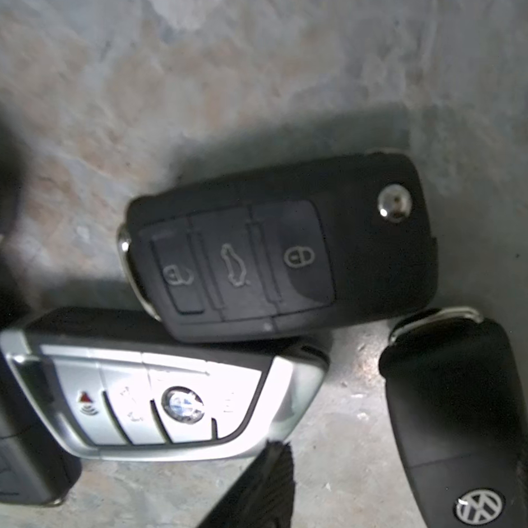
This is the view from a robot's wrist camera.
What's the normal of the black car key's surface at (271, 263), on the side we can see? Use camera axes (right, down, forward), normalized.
(-0.40, 0.24, -0.88)
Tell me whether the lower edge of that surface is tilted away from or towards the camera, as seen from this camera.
away
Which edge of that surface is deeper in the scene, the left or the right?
left
